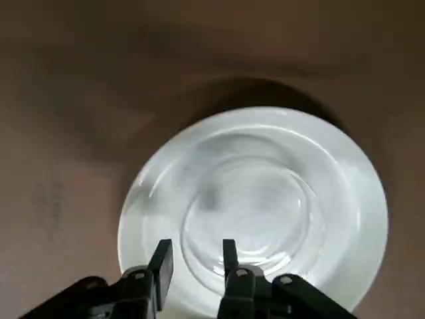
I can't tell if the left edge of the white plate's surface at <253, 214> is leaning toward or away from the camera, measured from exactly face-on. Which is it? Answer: toward
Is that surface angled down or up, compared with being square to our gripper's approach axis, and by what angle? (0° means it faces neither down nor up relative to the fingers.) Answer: down by 7°
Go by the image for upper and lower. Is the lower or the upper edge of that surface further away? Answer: lower
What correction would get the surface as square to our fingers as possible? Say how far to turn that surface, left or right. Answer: turn it left by 6°
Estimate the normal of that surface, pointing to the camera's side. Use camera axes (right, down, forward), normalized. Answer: (0.09, 0.23, -0.97)
